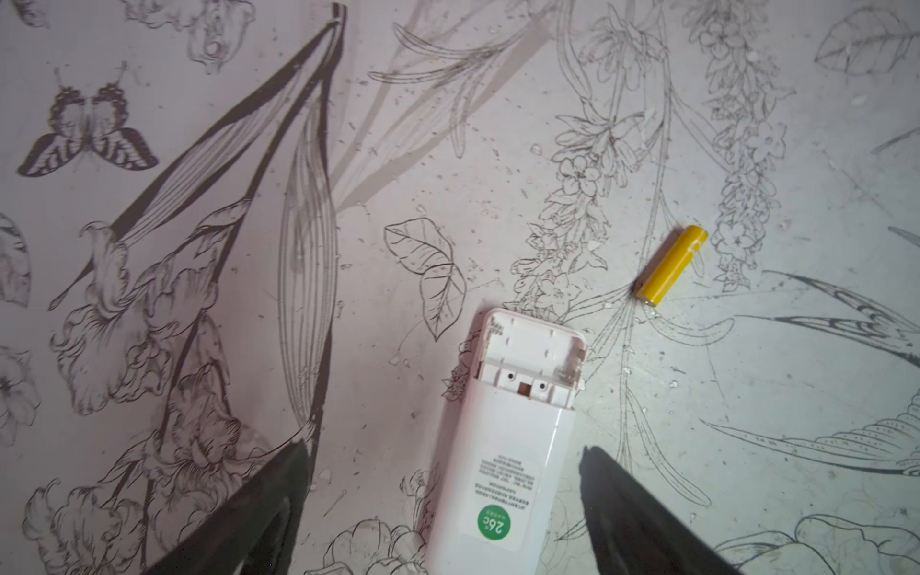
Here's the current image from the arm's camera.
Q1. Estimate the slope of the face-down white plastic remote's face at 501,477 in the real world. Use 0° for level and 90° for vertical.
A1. 2 degrees

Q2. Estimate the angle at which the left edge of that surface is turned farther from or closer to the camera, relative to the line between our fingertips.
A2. Farther from the camera by 6 degrees

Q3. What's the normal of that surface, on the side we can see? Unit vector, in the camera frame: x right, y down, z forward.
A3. [-0.04, 0.01, -1.00]

